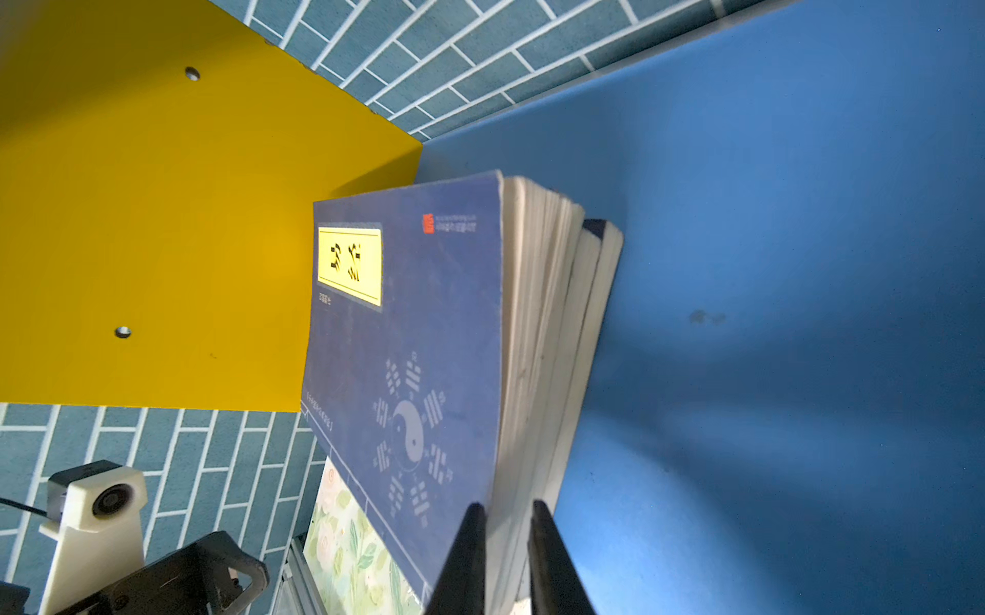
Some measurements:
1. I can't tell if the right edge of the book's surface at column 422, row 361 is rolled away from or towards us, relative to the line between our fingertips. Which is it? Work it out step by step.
Normal (right, down, forward): (-0.76, -0.04, -0.65)
Line between the fingertips: (1.00, 0.00, -0.01)
Result: Towards
